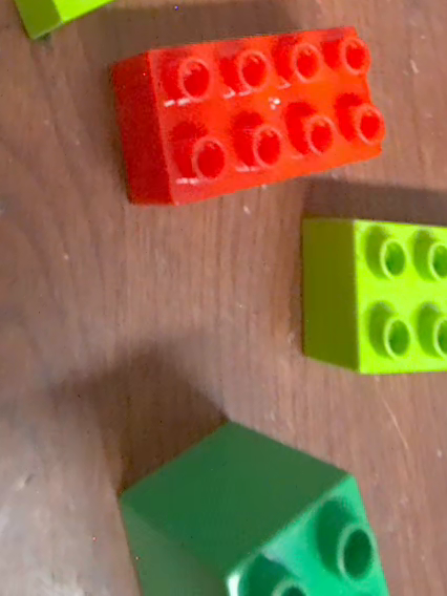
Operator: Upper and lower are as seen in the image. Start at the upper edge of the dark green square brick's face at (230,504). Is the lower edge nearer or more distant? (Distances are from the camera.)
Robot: nearer
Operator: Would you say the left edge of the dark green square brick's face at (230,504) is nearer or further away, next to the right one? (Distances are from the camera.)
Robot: further away
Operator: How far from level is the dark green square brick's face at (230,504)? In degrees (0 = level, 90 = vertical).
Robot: 89 degrees
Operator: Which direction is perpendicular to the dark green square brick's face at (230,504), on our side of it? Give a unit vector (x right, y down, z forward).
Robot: x=-0.28, y=-0.91, z=-0.30
